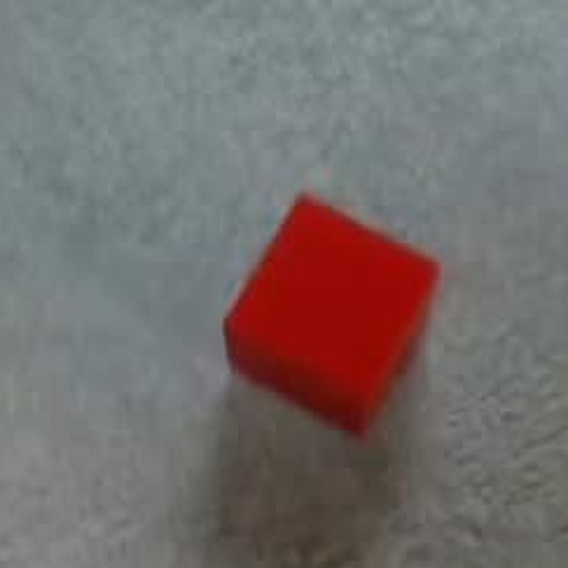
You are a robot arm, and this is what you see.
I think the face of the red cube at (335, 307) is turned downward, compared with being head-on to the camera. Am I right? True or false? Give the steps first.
Normal (right, down, forward): x=-0.05, y=-0.25, z=-0.97
Result: false

